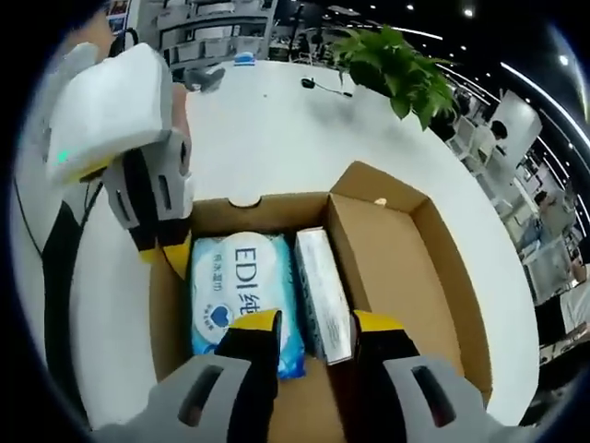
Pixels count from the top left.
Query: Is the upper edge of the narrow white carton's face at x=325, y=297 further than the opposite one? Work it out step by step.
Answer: Normal (right, down, forward): (0.10, -0.57, -0.81)
Result: yes
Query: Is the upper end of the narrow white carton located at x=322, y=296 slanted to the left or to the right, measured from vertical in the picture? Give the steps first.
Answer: Ends: upper x=308, y=228; lower x=336, y=363
Result: left
